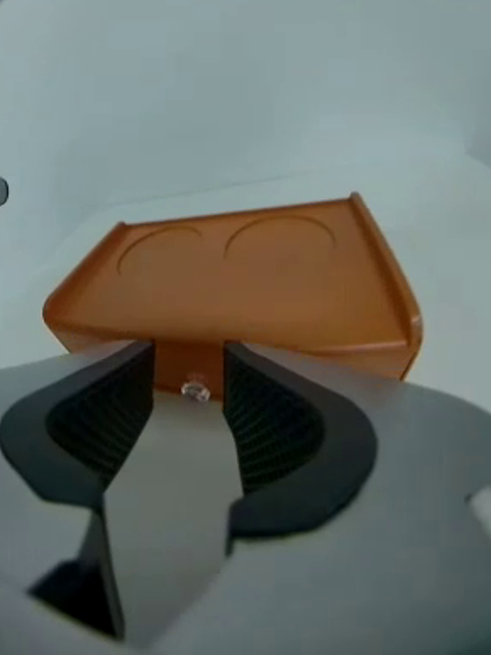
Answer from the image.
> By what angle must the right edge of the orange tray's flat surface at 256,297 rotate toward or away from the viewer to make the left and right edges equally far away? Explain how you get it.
Normal (right, down, forward): (-0.15, -0.58, -0.80)
Result: turn it away from the viewer by 10 degrees
